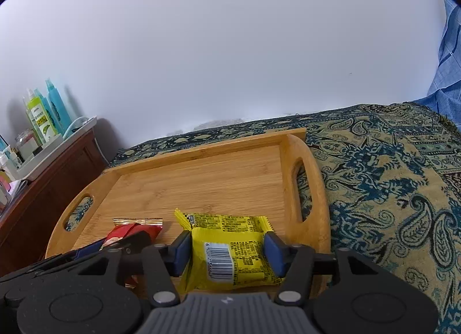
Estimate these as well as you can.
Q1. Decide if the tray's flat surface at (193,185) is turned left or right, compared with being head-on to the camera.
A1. Left.

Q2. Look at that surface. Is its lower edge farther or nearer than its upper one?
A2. Nearer.

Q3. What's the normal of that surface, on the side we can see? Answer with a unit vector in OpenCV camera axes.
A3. [-0.28, -0.80, -0.54]

